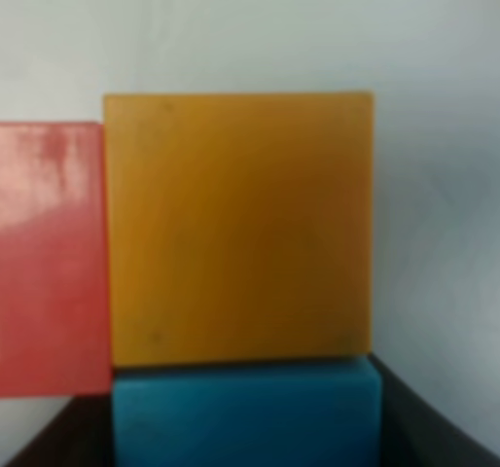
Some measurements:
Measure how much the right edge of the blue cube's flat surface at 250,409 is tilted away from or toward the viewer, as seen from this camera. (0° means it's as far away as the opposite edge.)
away by 8 degrees
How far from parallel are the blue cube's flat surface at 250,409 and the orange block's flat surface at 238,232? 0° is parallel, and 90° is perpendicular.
4 degrees
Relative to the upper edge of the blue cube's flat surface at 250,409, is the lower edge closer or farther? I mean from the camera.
farther
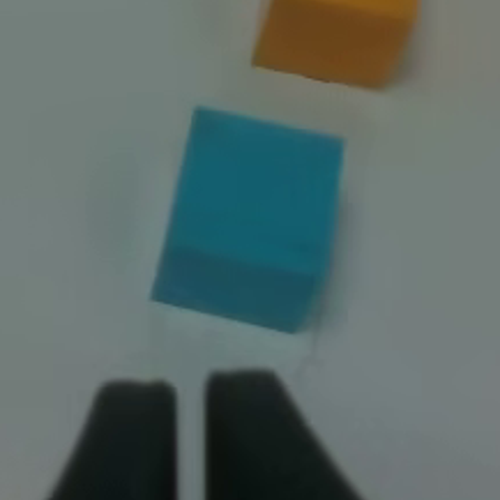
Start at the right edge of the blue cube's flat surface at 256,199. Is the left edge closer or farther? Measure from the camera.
closer
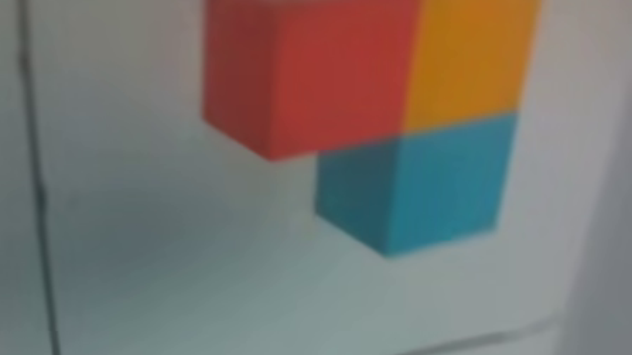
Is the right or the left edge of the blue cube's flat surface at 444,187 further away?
right
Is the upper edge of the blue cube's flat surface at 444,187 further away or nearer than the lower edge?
nearer
